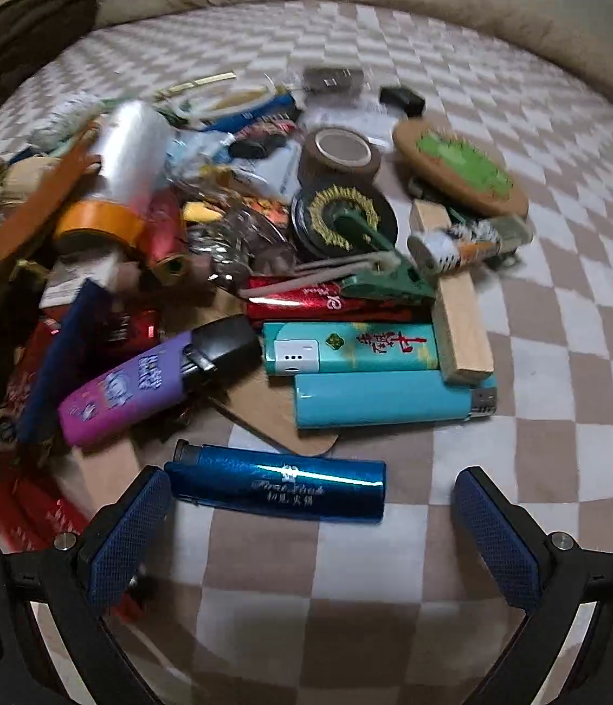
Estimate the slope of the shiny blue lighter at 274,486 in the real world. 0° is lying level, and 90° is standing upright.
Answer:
1°
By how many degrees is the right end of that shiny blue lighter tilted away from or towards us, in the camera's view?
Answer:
towards by 6°
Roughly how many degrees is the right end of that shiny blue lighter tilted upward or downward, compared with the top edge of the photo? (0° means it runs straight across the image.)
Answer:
down by 7°
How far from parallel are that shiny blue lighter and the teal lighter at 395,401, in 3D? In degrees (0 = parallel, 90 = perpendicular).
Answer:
7°
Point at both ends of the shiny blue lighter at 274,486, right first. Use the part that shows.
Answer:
385,495 and 163,467
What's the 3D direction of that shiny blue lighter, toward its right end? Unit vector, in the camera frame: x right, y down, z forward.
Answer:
x=0.99, y=0.10, z=-0.05
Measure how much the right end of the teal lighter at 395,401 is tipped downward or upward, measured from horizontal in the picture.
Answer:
down by 1°
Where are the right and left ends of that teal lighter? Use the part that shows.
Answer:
496,402 and 293,399
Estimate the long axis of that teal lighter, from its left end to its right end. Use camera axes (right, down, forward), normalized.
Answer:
x=1.00, y=0.04, z=0.05
